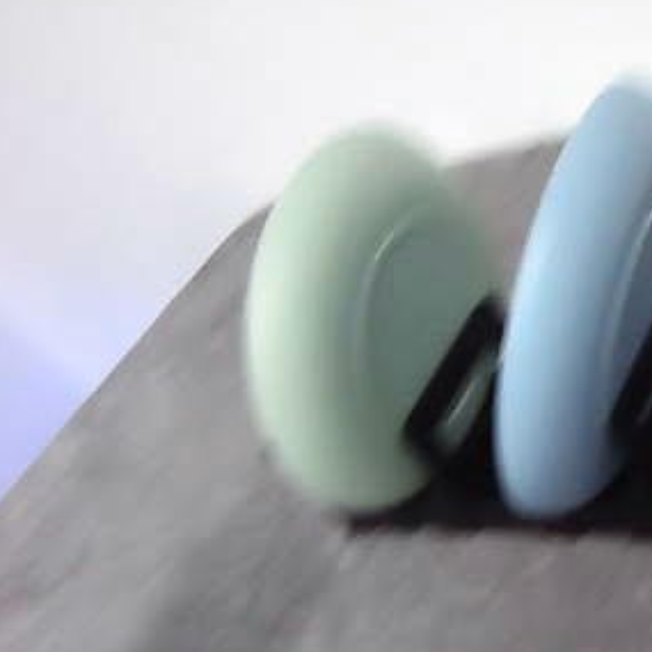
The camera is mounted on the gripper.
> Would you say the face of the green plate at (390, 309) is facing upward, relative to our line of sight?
no
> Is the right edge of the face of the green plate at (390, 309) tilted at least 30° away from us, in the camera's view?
yes
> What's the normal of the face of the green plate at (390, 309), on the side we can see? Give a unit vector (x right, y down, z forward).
[0.73, 0.10, -0.68]
